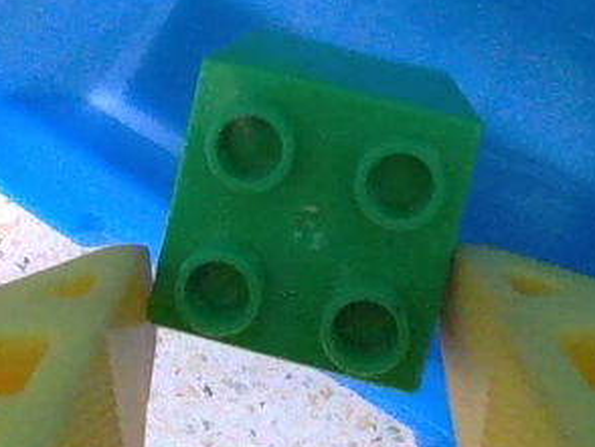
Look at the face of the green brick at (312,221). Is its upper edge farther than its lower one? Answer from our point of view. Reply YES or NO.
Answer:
NO
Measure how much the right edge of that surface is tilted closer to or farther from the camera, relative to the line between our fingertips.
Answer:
Closer to the camera by 4°
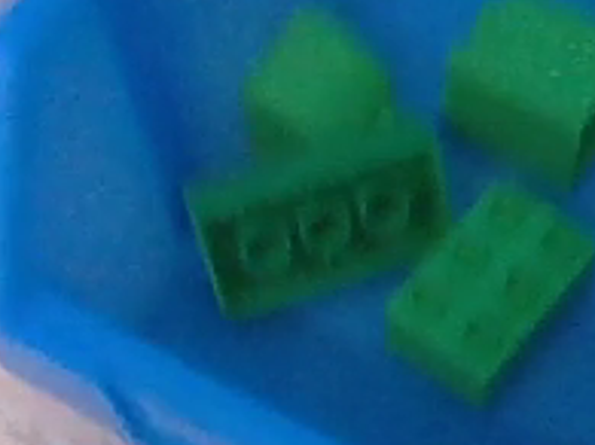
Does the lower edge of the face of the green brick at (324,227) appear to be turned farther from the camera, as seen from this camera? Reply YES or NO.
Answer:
YES
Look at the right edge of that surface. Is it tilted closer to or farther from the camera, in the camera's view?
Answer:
Farther from the camera
